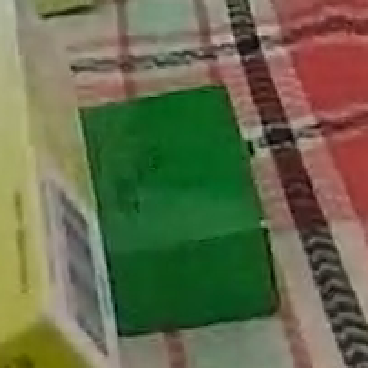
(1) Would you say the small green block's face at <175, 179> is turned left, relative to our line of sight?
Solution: yep
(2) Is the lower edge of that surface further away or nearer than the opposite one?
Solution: nearer
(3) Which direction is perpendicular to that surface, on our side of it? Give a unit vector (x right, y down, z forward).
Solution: [-0.10, -0.85, -0.52]
